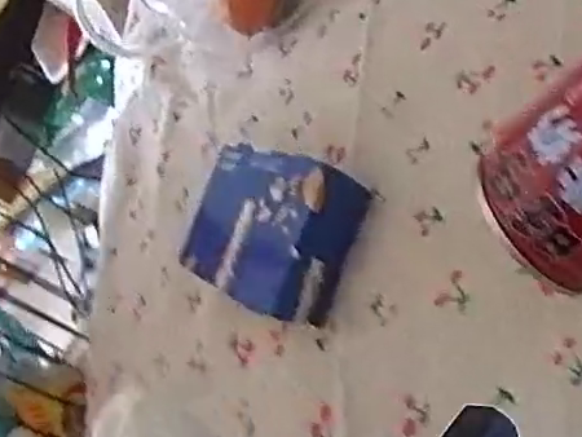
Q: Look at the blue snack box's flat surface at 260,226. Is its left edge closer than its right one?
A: No
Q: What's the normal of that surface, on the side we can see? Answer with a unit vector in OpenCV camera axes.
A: [-0.76, -0.37, -0.54]
